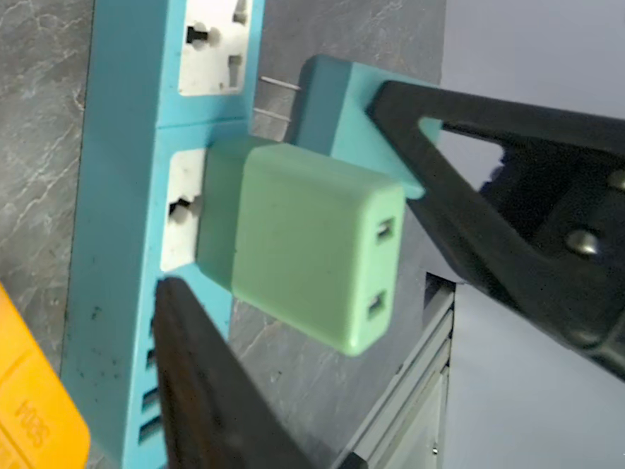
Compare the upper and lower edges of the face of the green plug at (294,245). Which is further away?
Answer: lower
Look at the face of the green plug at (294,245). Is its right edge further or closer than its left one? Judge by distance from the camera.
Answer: closer
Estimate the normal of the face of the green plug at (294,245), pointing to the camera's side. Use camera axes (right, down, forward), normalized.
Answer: (-0.40, 0.22, -0.89)
